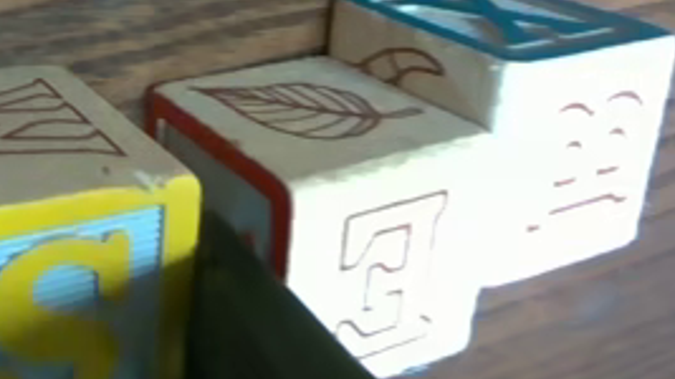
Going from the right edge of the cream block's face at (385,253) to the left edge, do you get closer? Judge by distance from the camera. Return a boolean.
true

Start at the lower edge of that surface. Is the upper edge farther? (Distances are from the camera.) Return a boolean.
false

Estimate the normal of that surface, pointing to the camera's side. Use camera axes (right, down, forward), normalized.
x=0.66, y=0.39, z=-0.64

